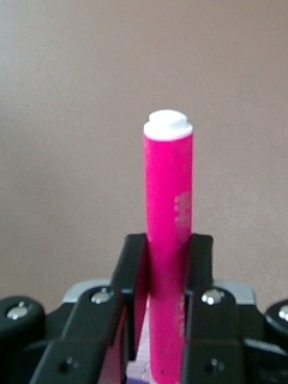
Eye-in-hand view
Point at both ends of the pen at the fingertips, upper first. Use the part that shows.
(168, 111) and (168, 383)

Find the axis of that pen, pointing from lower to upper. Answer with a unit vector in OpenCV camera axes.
x=-0.03, y=-0.86, z=-0.52

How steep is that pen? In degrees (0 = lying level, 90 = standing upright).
51°.

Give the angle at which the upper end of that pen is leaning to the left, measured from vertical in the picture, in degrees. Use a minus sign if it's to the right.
0

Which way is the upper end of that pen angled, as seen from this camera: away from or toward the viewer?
Toward.

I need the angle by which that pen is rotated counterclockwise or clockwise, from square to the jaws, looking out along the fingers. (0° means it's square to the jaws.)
2° CW.

